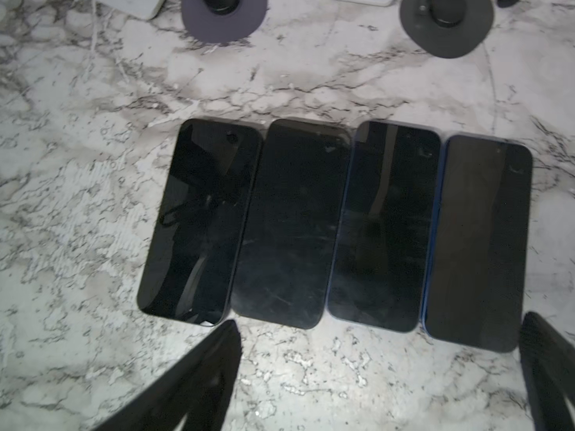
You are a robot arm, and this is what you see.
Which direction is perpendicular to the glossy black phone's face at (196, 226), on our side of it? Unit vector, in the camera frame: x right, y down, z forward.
x=-0.29, y=-0.06, z=-0.95
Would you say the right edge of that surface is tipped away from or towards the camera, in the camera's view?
towards the camera
